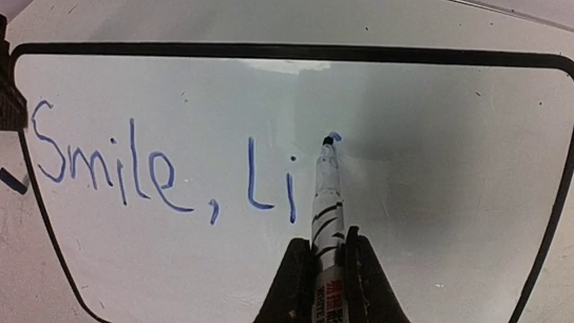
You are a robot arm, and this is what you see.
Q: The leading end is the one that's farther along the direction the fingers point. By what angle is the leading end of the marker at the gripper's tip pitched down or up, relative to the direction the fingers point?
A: 15 degrees down
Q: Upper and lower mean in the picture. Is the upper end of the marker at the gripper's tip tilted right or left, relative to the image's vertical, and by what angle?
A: 1 degree left
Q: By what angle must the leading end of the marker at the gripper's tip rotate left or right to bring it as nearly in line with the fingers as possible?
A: 0 degrees
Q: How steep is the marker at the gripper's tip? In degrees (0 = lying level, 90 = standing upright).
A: 35 degrees
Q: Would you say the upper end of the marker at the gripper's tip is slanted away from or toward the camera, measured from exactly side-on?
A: Away from the camera
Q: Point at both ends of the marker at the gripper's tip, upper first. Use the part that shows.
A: (327, 133) and (329, 322)
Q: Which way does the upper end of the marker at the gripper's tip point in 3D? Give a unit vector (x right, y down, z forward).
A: x=0.10, y=-0.43, z=0.90
